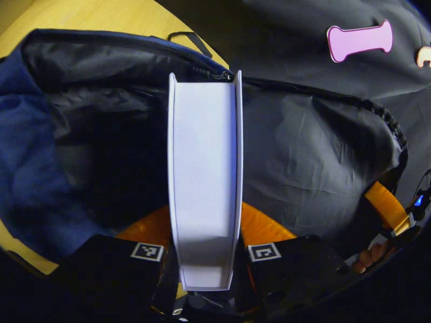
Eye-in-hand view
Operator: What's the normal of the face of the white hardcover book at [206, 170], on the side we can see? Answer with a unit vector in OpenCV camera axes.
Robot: (0.06, 0.08, -0.99)
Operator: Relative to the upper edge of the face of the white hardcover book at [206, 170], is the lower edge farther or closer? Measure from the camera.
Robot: farther
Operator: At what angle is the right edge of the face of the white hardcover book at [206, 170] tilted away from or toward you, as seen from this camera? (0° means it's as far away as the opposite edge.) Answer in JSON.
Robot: {"direction": "none", "degrees": 0}
